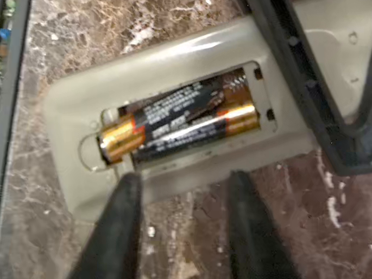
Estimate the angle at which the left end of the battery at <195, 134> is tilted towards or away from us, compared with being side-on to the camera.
away by 3 degrees
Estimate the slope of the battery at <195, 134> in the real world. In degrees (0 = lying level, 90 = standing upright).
18 degrees
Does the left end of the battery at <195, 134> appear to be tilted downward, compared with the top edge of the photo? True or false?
true
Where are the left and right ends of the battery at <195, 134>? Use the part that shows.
<132, 158> and <257, 110>
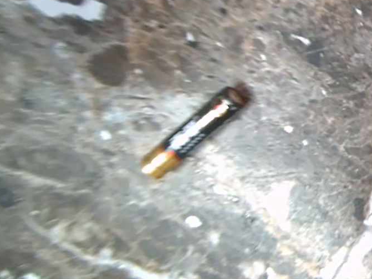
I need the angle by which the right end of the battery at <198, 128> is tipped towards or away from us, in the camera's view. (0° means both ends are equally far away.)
towards by 25 degrees
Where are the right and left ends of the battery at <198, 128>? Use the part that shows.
<245, 86> and <145, 175>
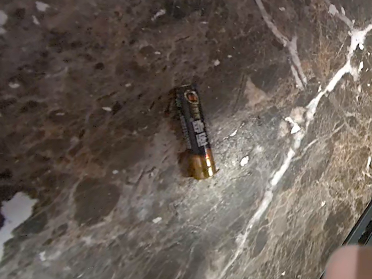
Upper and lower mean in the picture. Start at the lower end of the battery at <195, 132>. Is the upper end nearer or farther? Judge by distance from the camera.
nearer
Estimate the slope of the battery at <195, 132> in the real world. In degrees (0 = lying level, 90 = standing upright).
2 degrees
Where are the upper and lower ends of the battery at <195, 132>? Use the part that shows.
<184, 84> and <205, 178>
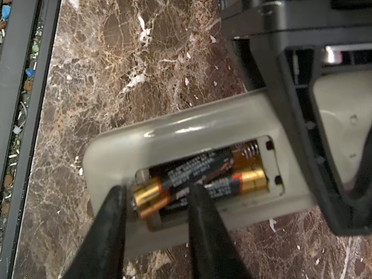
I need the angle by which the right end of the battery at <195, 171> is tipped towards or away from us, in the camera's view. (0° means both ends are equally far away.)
away by 9 degrees
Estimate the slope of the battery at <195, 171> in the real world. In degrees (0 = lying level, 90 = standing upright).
11 degrees
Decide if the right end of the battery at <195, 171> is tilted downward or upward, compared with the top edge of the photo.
up
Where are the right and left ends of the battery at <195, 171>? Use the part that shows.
<257, 144> and <131, 199>
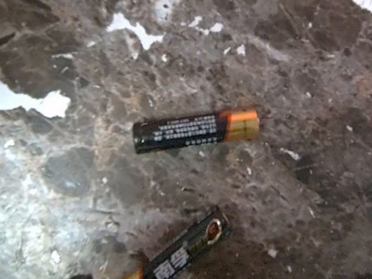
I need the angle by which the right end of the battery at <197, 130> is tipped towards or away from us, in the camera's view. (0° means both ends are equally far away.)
away by 4 degrees
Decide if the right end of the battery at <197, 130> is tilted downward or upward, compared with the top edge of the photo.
up
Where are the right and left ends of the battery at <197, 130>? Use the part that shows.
<259, 121> and <133, 140>
